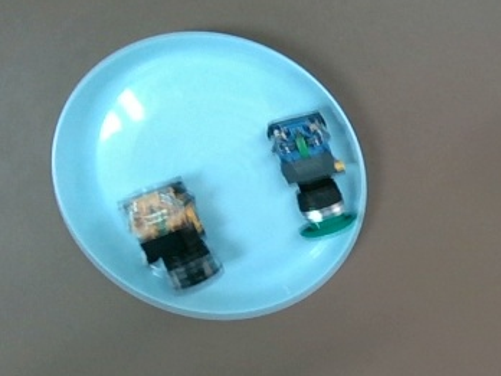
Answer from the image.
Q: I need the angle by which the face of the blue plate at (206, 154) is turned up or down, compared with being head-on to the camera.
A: Down by 12 degrees
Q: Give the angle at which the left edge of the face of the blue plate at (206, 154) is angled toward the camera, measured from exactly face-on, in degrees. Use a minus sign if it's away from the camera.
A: -11
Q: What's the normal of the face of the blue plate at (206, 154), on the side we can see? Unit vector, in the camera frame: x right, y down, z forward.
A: [-0.12, 0.25, -0.96]
